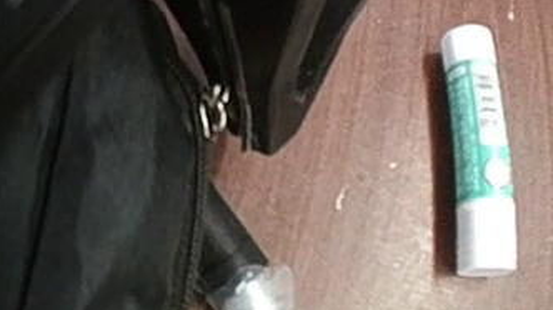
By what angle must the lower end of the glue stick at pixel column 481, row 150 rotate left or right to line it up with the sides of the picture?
turn it 7 degrees left
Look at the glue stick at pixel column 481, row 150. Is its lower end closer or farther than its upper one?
closer
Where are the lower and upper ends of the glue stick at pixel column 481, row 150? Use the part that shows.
column 490, row 276 and column 459, row 26
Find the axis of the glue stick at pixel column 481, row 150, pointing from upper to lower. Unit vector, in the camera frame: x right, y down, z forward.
x=0.01, y=0.95, z=-0.32
